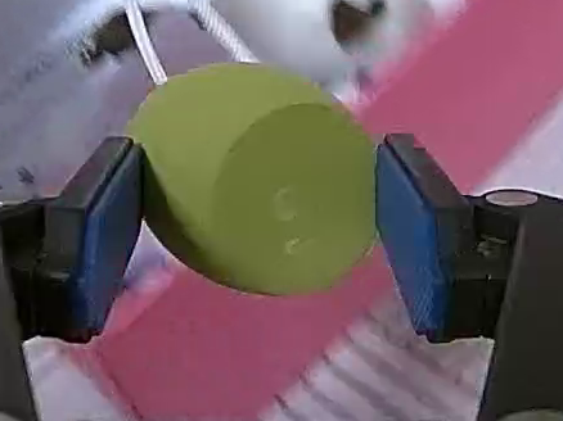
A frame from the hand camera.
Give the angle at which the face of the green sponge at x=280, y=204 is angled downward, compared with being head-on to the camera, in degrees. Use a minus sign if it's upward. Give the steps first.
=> Normal (right, down, forward): (0.37, 0.24, -0.89)
Result: 15
